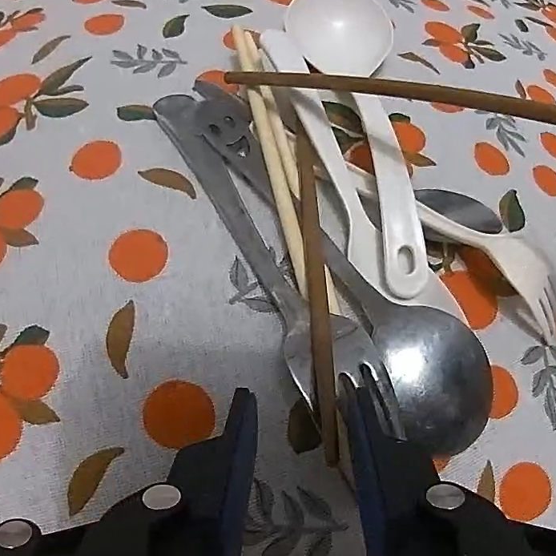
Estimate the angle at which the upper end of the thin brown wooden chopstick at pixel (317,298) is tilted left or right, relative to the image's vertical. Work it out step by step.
Ends: upper (302,130); lower (331,466)
Result: Left by 5°
